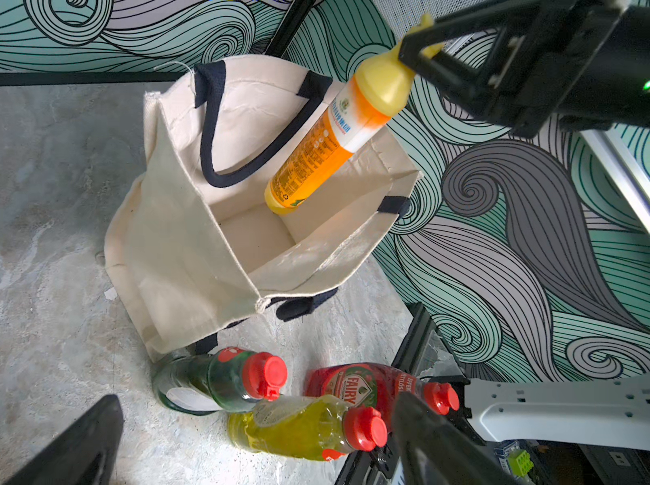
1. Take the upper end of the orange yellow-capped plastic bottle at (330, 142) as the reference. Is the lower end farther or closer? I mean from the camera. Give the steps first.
Ends: lower (270, 209); upper (408, 56)
Axis, upper to lower (right, down, forward): (-0.61, 0.40, 0.68)
Result: Farther
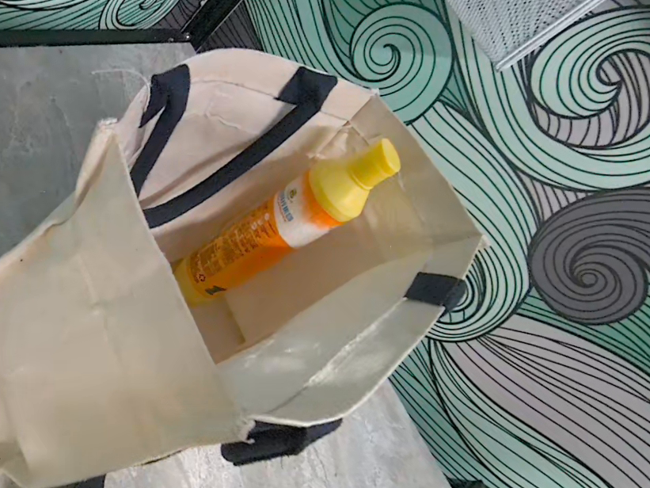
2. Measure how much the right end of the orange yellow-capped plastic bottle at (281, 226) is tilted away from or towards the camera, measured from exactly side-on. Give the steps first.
Ends: right (397, 151); left (181, 291)
Axis, left to right (right, down, forward): (0.79, -0.47, -0.38)
Result: 26 deg towards
